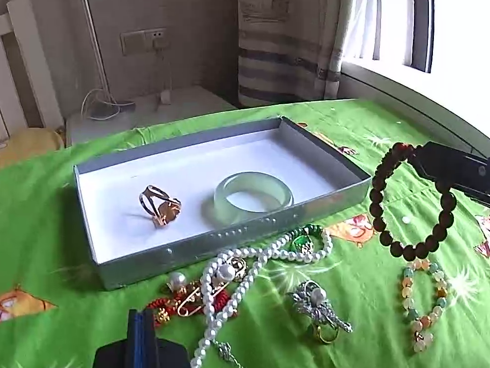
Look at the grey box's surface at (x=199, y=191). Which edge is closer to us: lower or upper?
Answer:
Lower
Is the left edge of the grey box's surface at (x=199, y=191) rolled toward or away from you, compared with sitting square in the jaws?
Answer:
Away
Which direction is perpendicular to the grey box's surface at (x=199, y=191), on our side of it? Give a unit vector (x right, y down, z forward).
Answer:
x=0.07, y=-0.82, z=-0.57
